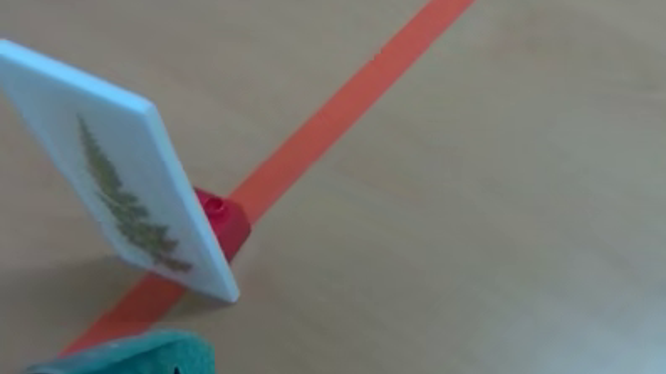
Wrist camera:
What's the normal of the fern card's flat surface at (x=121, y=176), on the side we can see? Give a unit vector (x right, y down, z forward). (-0.47, 0.70, -0.54)
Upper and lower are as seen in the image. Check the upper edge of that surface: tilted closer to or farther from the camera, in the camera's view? Closer
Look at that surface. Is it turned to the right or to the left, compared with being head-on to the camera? Left
